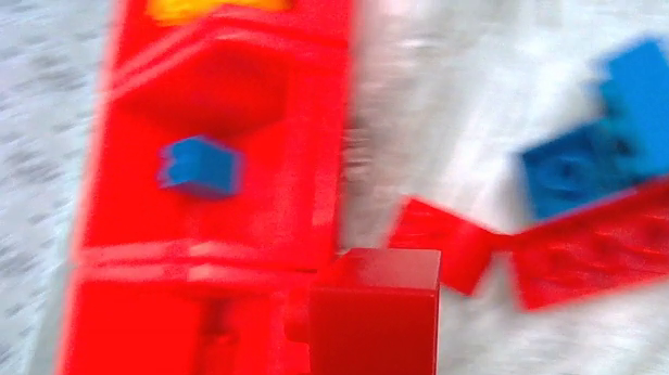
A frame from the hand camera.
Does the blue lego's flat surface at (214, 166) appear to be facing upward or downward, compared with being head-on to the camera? up
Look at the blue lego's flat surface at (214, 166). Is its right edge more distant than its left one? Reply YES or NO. YES
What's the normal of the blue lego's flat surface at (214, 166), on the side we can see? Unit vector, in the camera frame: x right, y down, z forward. [0.75, -0.09, -0.66]
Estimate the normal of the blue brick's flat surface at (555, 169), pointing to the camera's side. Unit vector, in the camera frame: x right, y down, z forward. [-0.64, -0.34, -0.69]
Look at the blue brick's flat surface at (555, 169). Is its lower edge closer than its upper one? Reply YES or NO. YES
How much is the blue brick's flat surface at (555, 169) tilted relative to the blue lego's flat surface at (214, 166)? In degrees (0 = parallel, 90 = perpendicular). 90 degrees
